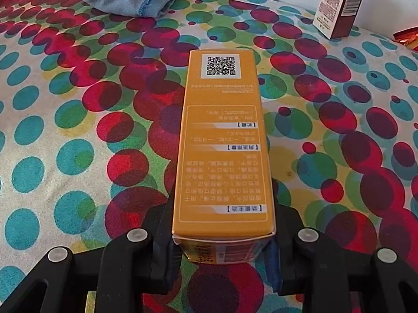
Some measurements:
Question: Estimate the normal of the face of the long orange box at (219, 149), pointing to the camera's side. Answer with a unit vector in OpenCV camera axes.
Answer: [-0.02, -0.49, -0.87]

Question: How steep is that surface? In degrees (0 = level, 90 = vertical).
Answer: 3 deg

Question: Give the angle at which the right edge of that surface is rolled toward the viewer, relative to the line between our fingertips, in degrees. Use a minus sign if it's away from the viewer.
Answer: -1

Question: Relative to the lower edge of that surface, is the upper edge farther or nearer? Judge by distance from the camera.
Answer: Farther

